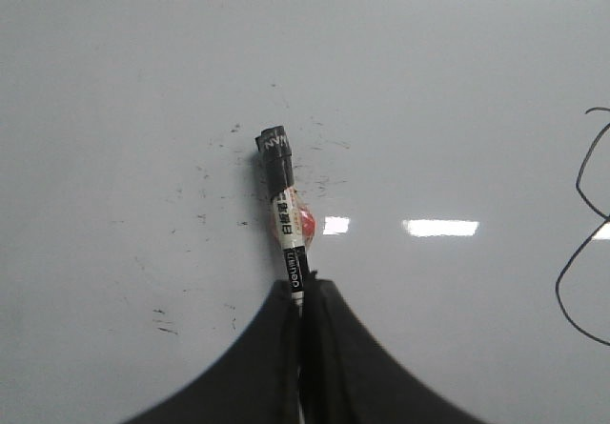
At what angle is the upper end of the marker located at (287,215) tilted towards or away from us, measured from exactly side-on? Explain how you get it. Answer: Ends: upper (270,127); lower (304,304)
Axis, lower to upper (right, down, forward): [-0.20, -0.98, 0.04]
Result: away by 2°
